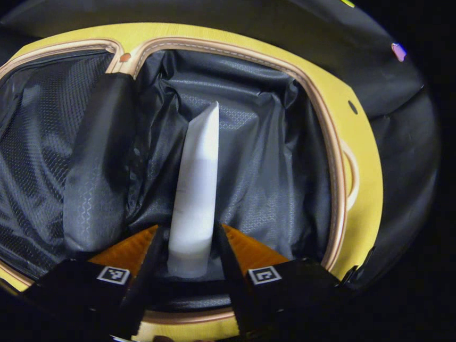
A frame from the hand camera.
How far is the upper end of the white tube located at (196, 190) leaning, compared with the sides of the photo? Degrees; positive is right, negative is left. 6
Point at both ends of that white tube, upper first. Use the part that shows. (204, 101) and (186, 278)
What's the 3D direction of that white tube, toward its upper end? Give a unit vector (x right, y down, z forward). x=0.04, y=-0.98, z=0.21
